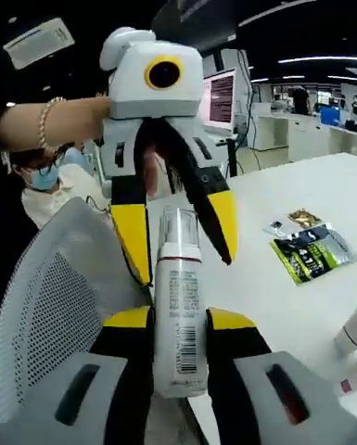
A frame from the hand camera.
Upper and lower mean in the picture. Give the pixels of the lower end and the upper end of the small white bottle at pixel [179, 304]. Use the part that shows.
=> [183, 397] and [176, 208]
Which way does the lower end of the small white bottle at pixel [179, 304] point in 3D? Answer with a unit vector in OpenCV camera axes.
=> x=0.03, y=0.76, z=-0.64
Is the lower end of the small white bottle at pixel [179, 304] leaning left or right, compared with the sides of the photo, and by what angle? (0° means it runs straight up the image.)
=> right by 2 deg
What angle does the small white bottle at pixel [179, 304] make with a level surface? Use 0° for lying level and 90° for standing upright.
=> 17 deg
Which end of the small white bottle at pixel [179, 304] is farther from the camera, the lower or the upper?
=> upper
